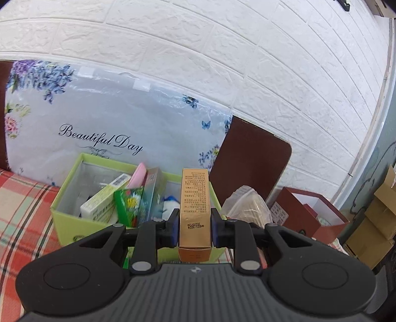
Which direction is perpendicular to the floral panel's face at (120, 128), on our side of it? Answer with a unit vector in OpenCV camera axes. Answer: (0.25, 0.45, -0.86)
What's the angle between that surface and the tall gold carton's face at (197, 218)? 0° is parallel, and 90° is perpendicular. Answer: 79°
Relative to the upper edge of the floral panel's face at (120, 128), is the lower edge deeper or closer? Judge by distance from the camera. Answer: deeper
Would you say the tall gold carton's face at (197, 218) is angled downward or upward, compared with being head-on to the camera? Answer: up
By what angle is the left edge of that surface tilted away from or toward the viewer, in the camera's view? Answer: 1° toward
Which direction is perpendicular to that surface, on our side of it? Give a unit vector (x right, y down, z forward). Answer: (0.01, -0.78, -0.63)
